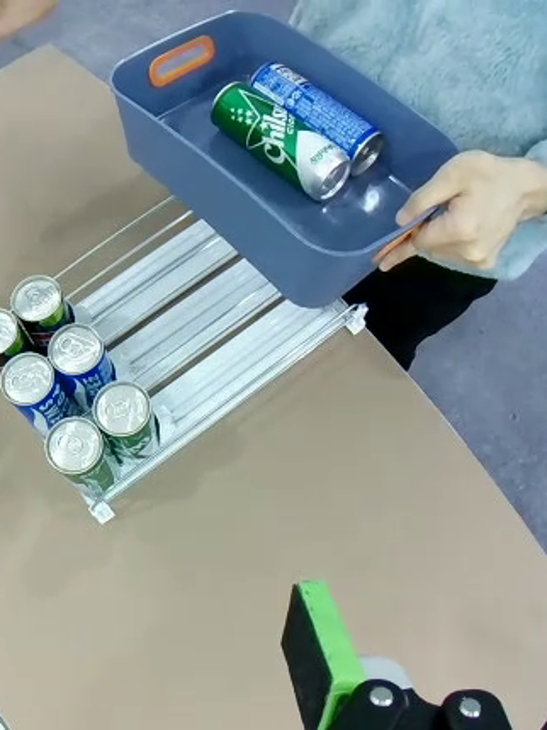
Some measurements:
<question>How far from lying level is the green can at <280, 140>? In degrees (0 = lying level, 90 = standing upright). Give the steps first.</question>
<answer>Ends: right <343, 185>; left <215, 98>
Axis, left to right (right, down, forward): x=0.72, y=0.66, z=-0.22
Up: x=0.11, y=-0.35, z=-0.93
Result: 3°</answer>
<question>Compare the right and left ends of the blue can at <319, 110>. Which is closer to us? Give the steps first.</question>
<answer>Ends: left <257, 69>; right <380, 154>
Axis, right to left (right, down, forward): x=-0.71, y=-0.68, z=0.20
Result: right</answer>
